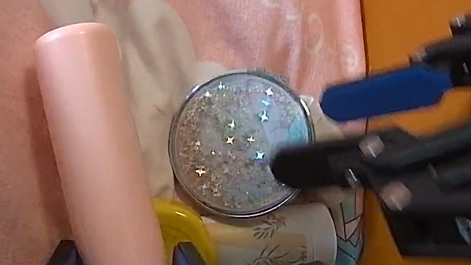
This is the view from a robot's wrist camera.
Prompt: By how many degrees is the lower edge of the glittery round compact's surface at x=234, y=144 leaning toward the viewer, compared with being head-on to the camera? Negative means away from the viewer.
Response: 7

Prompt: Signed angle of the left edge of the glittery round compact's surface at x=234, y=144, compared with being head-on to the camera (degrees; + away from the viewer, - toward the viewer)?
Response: 2

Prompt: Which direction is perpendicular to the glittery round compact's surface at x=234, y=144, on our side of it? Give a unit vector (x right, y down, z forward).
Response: x=-0.03, y=-0.15, z=-0.99

